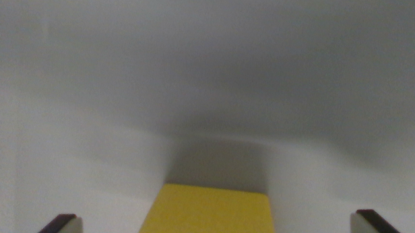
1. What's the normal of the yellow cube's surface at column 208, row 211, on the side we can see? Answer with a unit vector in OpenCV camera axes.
x=0.08, y=-0.97, z=-0.24
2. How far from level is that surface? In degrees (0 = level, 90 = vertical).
88 deg
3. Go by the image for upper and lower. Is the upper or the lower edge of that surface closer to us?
Lower
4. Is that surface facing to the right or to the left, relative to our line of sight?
Right
